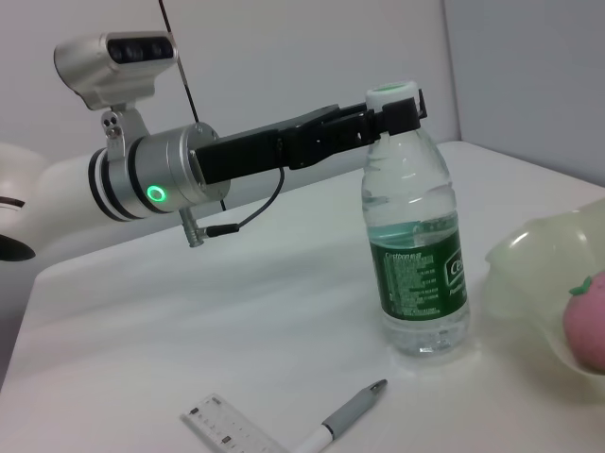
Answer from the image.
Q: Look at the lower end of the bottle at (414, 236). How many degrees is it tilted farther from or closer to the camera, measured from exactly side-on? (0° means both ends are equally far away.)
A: farther by 17°
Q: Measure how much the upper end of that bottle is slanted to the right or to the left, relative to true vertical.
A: 0°
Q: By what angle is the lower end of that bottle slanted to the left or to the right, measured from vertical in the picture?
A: right by 9°
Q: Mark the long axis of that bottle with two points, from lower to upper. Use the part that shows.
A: (432, 355) and (397, 120)
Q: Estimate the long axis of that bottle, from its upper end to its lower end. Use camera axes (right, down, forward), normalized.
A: x=0.19, y=0.95, z=0.23
